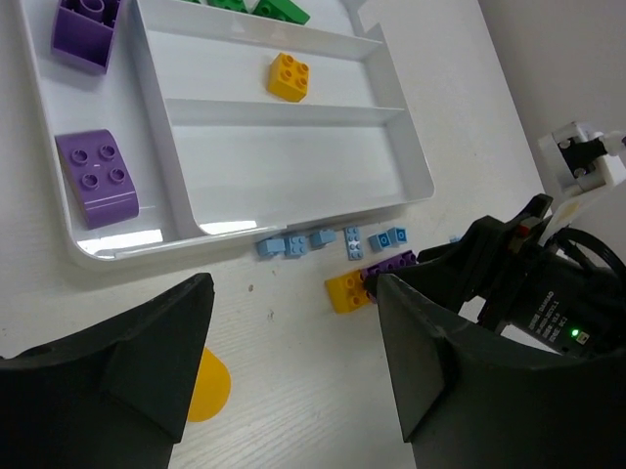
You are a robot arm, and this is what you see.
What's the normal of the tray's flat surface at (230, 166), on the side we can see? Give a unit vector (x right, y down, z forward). [0.56, -0.24, -0.80]
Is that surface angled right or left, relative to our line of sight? Right
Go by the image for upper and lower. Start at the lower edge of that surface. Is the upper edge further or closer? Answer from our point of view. Further
